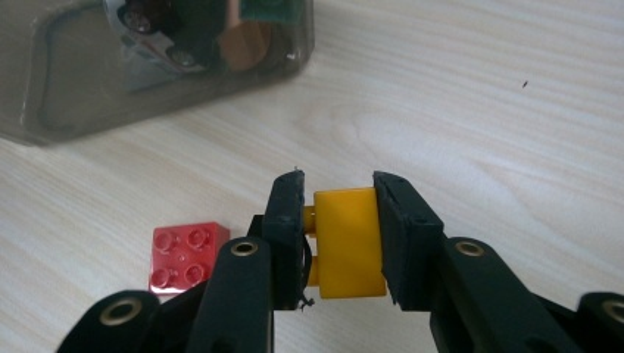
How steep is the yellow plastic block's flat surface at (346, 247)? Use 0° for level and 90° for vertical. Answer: 11 degrees
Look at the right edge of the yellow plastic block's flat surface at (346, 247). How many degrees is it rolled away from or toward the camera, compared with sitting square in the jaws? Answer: 2 degrees toward the camera
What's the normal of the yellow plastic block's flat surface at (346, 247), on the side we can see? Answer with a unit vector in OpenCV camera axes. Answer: [-0.02, -0.19, -0.98]
